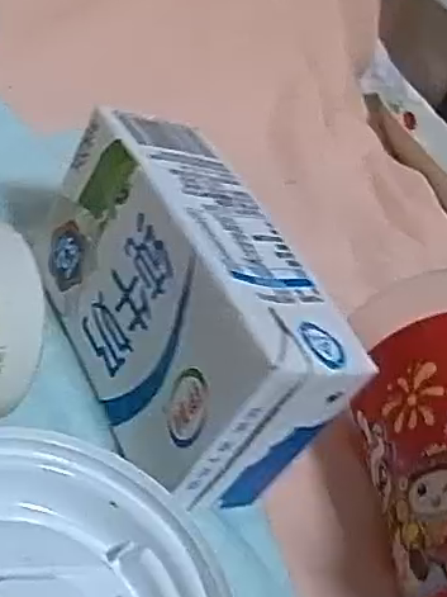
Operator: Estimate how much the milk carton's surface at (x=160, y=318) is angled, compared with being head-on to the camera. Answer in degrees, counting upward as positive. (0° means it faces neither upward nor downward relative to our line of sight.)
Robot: 3
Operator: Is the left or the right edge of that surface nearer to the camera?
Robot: The right edge.
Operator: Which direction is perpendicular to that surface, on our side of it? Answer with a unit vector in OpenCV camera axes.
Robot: [-0.73, -0.05, -0.68]
